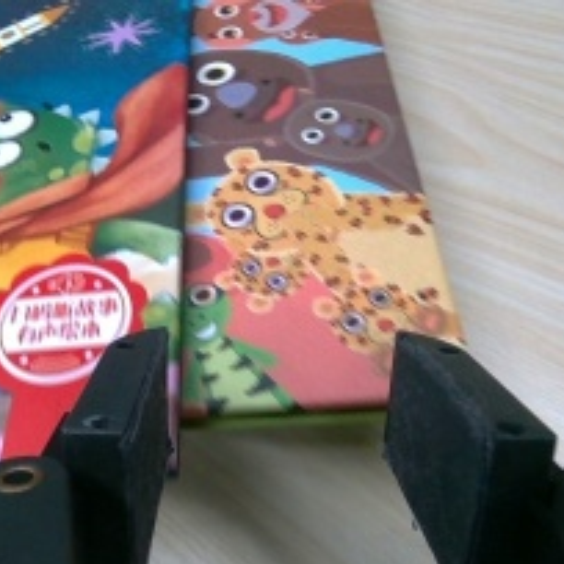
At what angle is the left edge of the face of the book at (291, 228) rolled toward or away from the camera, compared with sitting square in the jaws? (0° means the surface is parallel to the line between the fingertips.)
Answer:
7° away.
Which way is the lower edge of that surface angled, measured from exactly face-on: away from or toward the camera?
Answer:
Toward.
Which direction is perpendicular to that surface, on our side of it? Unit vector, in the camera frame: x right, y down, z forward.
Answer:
(-0.03, -0.62, -0.79)
